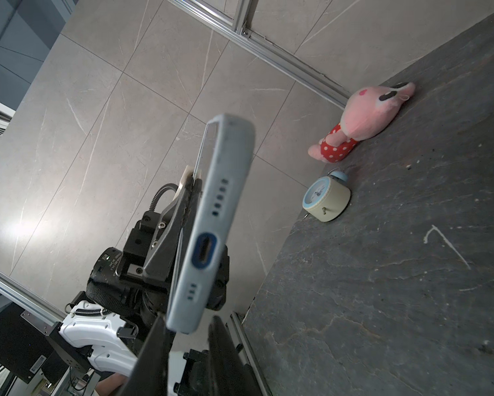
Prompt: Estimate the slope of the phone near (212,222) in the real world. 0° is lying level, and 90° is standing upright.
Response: 14°

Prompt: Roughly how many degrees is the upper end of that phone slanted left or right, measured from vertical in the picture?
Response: Right by 16°

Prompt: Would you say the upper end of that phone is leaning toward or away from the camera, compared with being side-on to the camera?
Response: Toward

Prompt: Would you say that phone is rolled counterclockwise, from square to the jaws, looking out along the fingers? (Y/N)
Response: N

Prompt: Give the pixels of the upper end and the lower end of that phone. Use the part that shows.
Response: (243,118) and (179,333)

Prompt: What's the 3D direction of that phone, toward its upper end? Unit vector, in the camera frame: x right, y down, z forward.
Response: (0.31, -0.94, -0.15)

